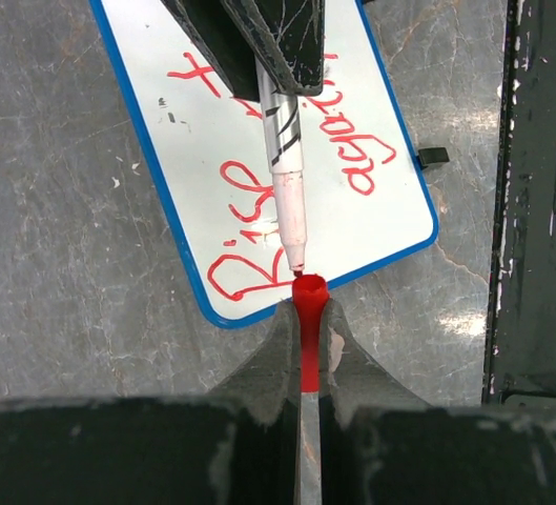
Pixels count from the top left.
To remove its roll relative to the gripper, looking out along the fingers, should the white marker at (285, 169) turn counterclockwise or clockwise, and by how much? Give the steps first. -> Ends: upper (272, 58); lower (297, 272)
Axis, lower to upper (right, down, forward): [-0.12, -0.94, -0.32]
Fingers: [0.05, -0.77, 0.64]
Result: turn it 6° CW
